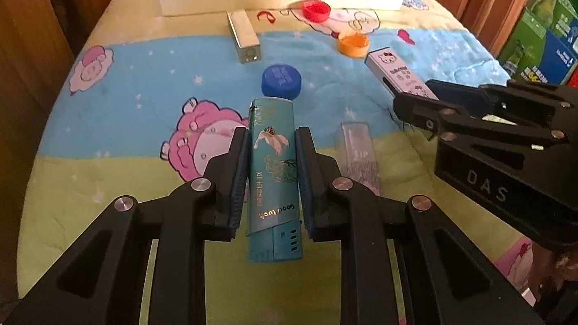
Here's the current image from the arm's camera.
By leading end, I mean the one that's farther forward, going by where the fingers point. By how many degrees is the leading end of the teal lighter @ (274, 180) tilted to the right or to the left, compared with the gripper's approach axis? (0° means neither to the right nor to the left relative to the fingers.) 1 degree to the left
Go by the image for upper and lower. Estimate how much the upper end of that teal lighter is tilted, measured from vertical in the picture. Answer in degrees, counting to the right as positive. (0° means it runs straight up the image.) -1
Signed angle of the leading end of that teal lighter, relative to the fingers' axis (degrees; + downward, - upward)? -32
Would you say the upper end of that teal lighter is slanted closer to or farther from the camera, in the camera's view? farther from the camera
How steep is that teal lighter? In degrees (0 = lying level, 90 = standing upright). 3 degrees
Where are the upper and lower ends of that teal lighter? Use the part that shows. (272, 97) and (276, 261)
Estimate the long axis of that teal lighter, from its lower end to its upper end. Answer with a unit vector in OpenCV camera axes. x=-0.05, y=-0.93, z=0.38
